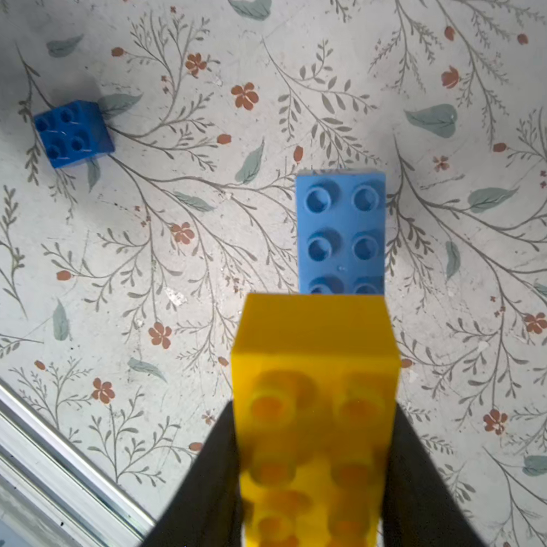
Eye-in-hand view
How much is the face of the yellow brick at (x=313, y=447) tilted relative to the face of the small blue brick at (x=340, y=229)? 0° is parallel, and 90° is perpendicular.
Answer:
0 degrees.
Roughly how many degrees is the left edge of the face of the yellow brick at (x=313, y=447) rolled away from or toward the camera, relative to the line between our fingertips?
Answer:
2 degrees toward.
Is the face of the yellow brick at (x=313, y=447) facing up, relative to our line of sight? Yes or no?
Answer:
No.
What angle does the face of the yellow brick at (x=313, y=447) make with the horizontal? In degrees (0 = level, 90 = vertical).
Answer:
3 degrees.
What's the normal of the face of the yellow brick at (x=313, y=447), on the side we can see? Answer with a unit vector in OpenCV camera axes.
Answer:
x=-0.08, y=0.33, z=-0.94
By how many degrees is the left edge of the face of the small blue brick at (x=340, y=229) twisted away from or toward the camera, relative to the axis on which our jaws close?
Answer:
2 degrees toward.
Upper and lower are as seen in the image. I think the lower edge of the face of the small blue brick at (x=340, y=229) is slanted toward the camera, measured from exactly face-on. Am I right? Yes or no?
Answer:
No.
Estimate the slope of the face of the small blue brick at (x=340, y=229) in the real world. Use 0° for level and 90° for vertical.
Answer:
3 degrees.
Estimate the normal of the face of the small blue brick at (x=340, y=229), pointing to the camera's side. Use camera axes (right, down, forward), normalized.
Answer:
x=-0.08, y=0.33, z=-0.94
